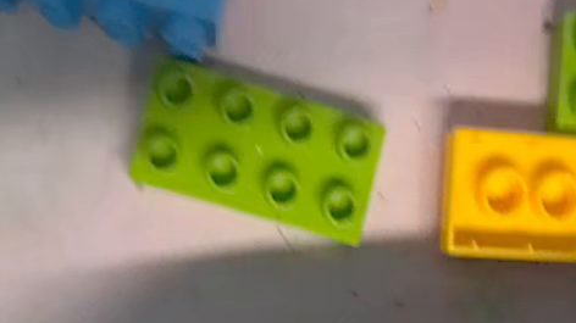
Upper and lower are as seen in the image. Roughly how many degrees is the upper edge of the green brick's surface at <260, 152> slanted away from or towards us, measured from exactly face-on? away from us by 5°
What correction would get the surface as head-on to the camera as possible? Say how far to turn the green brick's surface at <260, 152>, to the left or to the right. turn it to the left by 3°
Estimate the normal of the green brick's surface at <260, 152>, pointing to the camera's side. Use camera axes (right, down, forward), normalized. (0.08, -0.08, -0.99)
